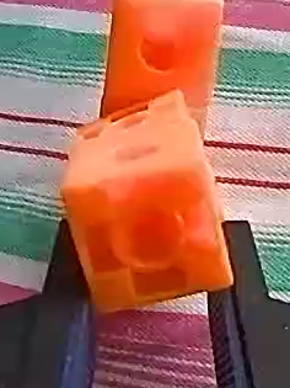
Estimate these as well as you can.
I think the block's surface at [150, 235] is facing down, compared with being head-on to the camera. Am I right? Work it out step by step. Normal (right, down, forward): [-0.04, 0.19, -0.98]
Result: yes
